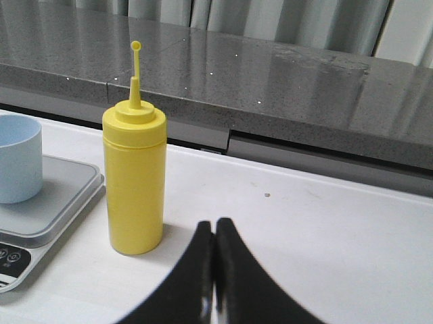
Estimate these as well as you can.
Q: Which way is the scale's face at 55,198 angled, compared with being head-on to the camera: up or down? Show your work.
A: Normal (right, down, forward): (0.10, -0.83, -0.55)
Result: Up
